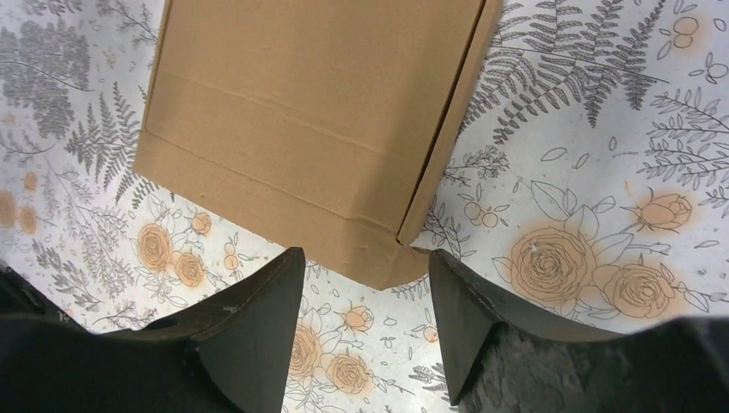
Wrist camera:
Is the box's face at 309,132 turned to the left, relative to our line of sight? yes
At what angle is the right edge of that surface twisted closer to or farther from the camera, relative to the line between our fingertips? closer by 21°
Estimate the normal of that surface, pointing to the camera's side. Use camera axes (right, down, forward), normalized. x=-0.37, y=0.05, z=-0.93
